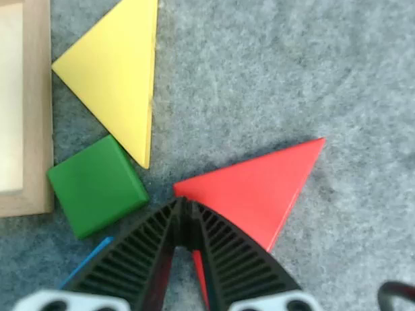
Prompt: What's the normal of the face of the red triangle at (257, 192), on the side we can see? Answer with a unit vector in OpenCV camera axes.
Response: (-0.11, -0.16, -0.98)

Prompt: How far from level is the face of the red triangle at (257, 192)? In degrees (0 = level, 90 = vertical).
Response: 2 degrees

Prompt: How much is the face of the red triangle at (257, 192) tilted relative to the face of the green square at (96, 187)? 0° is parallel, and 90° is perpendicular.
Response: 1 degree

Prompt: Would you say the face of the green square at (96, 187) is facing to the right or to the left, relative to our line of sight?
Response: left

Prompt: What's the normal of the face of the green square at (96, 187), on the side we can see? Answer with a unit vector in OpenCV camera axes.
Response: (-0.10, -0.17, -0.98)

